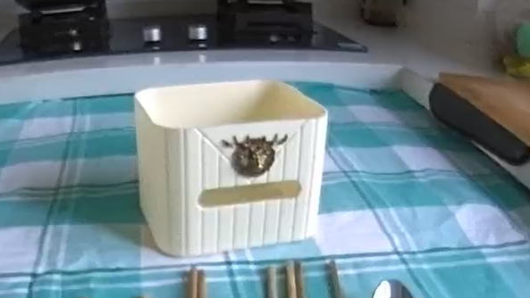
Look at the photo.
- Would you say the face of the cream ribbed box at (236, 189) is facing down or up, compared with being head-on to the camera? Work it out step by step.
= Normal (right, down, forward): (0.37, 0.38, -0.85)
Result: Down.
